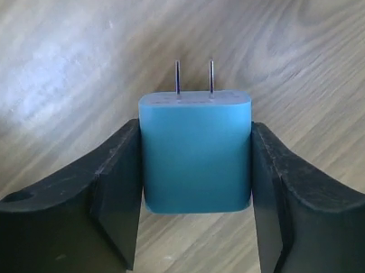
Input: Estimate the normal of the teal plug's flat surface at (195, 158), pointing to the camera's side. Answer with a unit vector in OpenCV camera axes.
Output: [-0.05, 0.26, -0.96]
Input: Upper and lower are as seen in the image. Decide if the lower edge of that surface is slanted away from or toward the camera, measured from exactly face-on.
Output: Away.
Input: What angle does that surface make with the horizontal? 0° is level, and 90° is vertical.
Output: 7 deg.
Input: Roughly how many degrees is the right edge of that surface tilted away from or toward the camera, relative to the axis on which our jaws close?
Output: Away by 2 deg.
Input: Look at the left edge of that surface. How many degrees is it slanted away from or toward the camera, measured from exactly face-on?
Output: Away by 1 deg.
